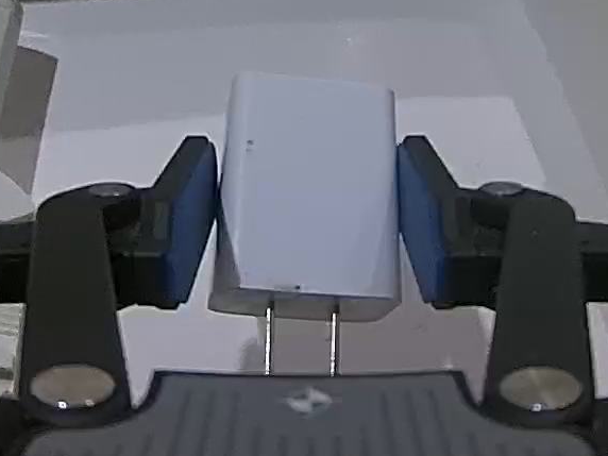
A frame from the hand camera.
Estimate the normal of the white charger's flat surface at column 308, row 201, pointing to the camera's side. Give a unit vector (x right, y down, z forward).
(0.12, -0.38, -0.92)
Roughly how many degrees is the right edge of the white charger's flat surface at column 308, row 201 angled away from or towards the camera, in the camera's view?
8 degrees away from the camera.
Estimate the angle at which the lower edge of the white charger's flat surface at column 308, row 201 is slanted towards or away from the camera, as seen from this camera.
24 degrees towards the camera.
